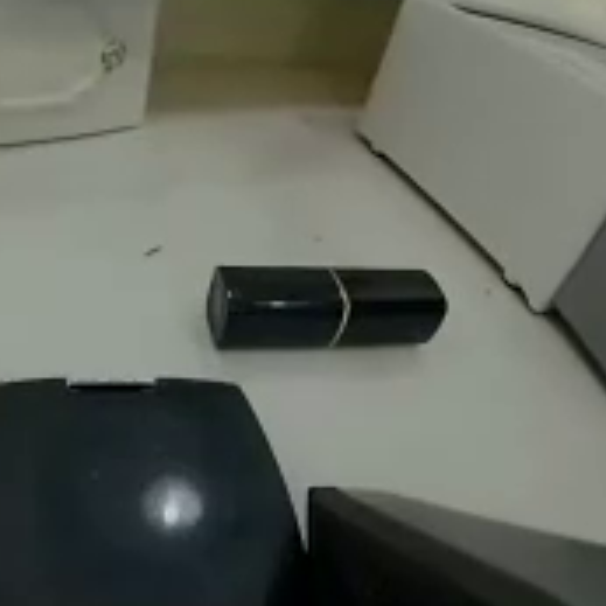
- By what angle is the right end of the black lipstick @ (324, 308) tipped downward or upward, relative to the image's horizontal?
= down by 1°
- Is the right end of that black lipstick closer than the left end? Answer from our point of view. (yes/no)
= no
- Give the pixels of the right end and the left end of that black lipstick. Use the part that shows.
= (446, 310) and (208, 305)
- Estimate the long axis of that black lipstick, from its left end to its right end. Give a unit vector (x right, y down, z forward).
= [0.91, 0.02, 0.41]
